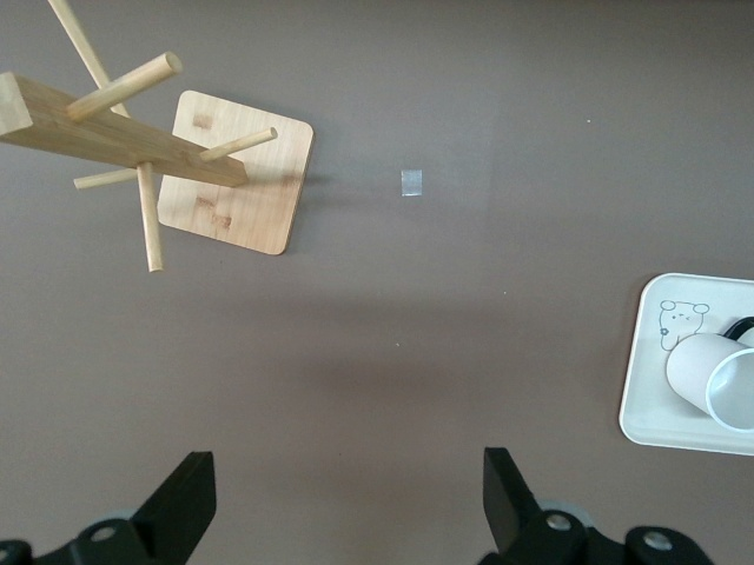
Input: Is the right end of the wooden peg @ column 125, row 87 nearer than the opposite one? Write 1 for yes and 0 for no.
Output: 1
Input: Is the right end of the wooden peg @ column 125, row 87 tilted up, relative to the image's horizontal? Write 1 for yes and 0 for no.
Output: 1
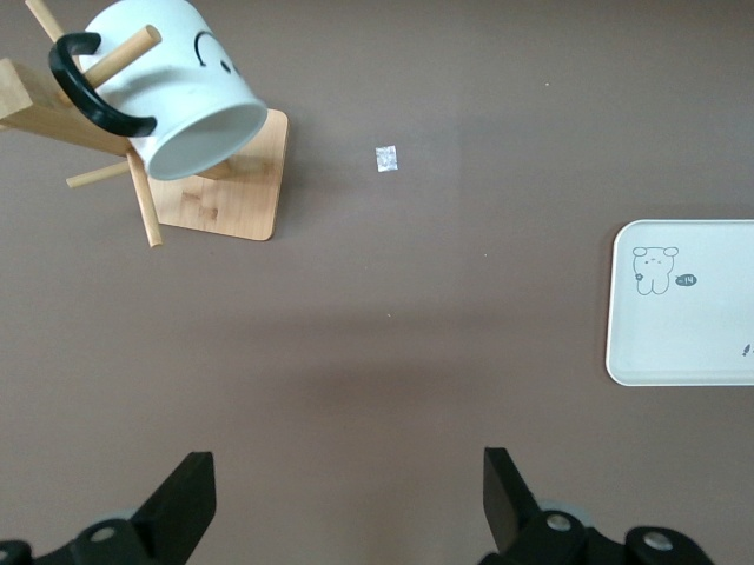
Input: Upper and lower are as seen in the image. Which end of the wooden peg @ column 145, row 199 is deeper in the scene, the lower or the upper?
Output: upper
